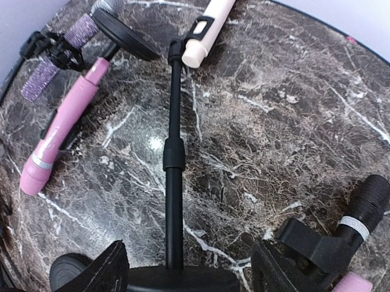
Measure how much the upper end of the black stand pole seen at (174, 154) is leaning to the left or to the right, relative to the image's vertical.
1° right.
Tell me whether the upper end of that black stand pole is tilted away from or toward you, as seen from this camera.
Away.
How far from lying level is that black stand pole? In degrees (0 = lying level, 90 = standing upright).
9°.
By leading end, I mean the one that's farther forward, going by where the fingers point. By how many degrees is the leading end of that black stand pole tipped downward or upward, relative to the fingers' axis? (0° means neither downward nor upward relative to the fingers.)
40° up.
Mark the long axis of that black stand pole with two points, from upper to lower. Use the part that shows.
(178, 39) and (173, 269)
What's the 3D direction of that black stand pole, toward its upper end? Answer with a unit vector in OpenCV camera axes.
x=-0.02, y=-0.91, z=0.42
